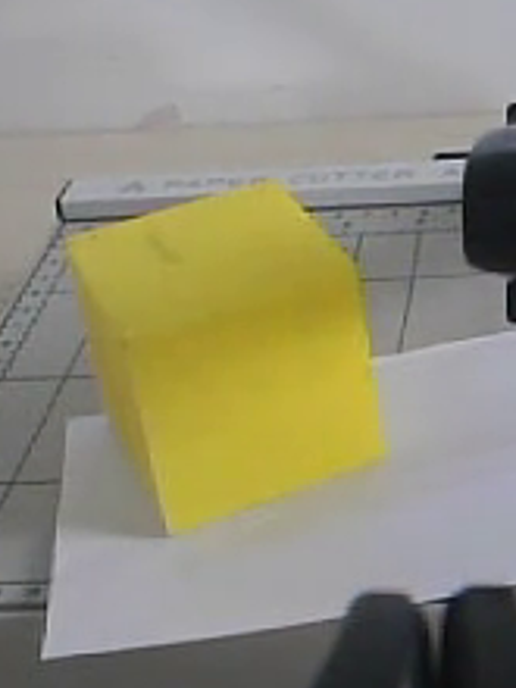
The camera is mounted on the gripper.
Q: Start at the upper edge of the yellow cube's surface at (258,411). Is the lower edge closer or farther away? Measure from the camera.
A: farther away
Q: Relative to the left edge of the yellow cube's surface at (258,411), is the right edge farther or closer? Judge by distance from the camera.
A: farther
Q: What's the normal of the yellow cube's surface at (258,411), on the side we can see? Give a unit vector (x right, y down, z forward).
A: (0.31, 0.48, -0.82)
